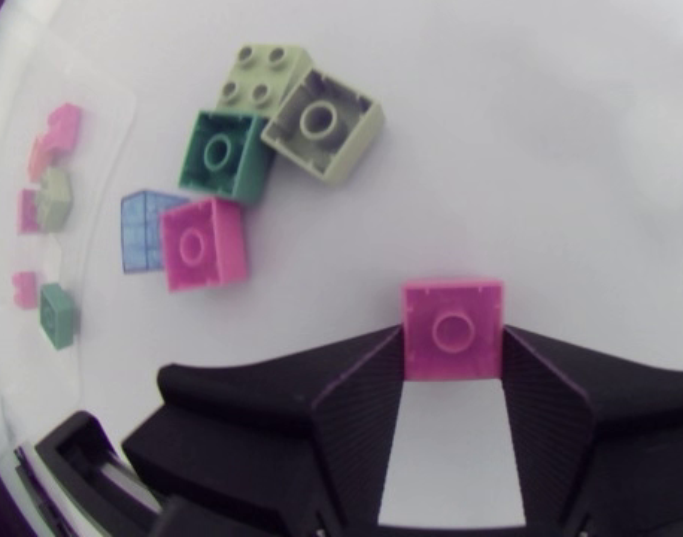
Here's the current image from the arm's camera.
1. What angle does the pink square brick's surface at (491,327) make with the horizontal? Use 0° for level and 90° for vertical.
0 degrees
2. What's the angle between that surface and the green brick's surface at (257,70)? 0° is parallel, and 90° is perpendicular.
3 degrees
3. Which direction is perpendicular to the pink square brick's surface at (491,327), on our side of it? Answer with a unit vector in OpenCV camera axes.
x=-0.28, y=0.06, z=-0.96
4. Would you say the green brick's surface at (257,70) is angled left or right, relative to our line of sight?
Left
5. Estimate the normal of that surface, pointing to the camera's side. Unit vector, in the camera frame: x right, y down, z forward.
x=-0.25, y=0.09, z=-0.96
